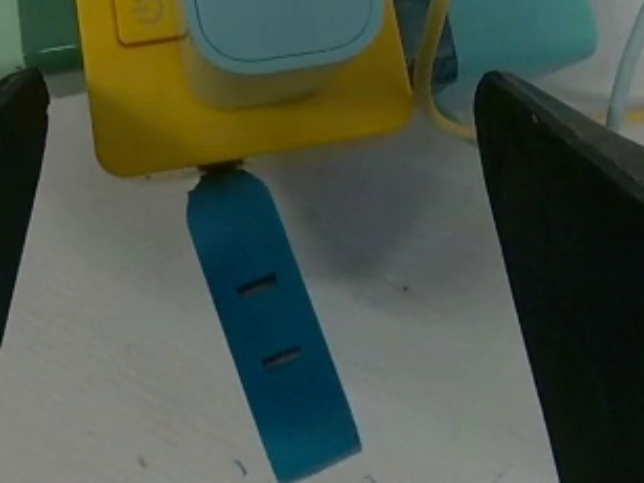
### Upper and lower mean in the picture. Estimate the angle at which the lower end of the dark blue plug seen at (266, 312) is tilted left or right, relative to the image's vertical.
Right by 20°.

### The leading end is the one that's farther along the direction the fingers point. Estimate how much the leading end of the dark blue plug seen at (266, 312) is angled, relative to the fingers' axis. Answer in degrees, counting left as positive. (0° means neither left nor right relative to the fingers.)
24

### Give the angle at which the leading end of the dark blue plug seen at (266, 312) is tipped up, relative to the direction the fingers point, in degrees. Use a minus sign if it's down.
26

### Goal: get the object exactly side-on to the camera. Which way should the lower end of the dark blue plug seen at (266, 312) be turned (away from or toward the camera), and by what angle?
Turn it toward the camera by 7°.

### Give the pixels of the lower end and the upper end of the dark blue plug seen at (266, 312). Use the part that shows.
(324, 469) and (213, 171)

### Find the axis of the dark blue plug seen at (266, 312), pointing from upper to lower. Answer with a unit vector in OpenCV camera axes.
x=0.37, y=0.93, z=0.08

